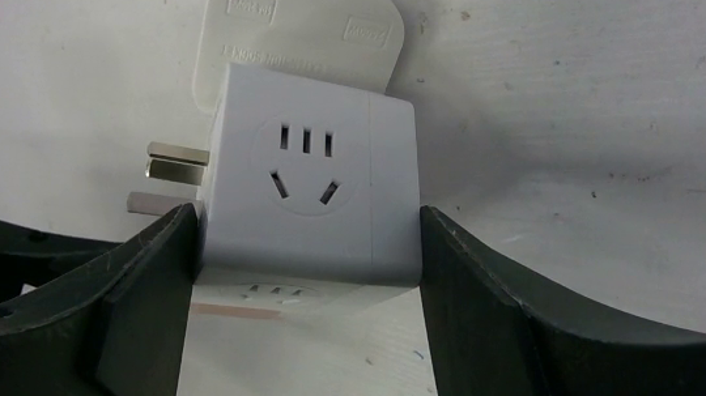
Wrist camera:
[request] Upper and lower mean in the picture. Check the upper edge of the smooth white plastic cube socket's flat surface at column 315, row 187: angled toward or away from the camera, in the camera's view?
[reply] away
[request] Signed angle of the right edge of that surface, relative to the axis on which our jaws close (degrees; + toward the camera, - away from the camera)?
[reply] -17
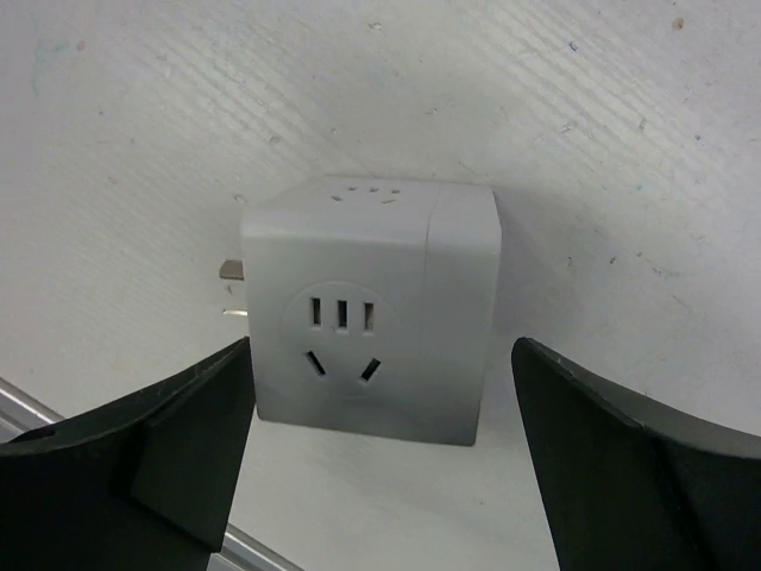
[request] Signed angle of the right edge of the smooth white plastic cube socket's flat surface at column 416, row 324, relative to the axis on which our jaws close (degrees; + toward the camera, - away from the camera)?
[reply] 9
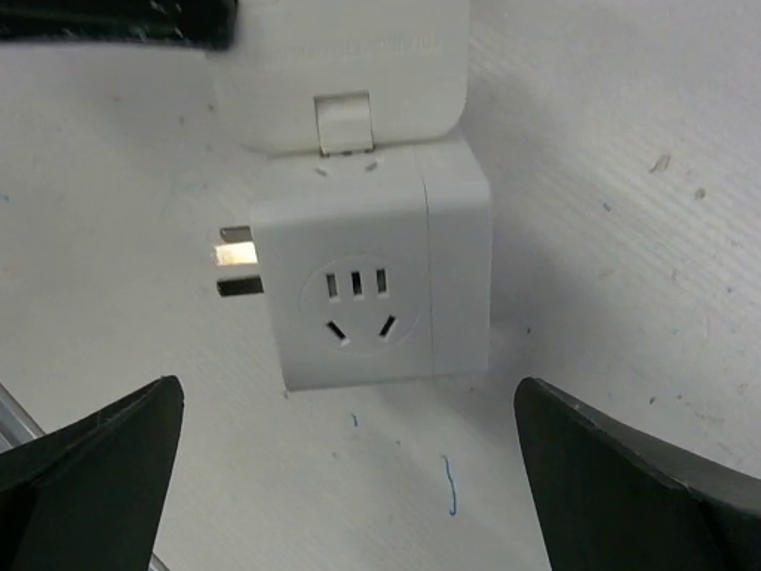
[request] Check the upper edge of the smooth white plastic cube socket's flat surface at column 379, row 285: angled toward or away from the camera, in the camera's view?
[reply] toward
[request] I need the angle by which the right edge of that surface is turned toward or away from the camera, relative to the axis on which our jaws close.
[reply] 0°
